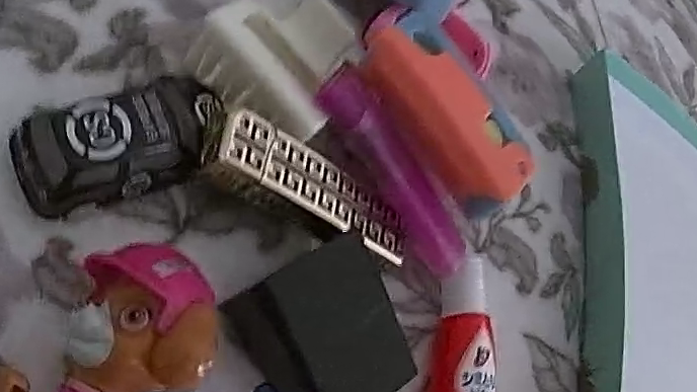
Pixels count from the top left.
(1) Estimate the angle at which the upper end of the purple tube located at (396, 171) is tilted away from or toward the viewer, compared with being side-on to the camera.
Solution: 24 degrees toward the viewer
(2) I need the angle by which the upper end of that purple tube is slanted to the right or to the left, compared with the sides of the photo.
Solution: 33 degrees to the left
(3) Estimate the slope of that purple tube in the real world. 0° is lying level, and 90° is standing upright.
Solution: 18 degrees
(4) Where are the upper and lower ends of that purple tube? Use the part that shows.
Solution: (329, 75) and (455, 271)
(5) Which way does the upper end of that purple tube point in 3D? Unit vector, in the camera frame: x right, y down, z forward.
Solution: [-0.55, -0.75, -0.38]
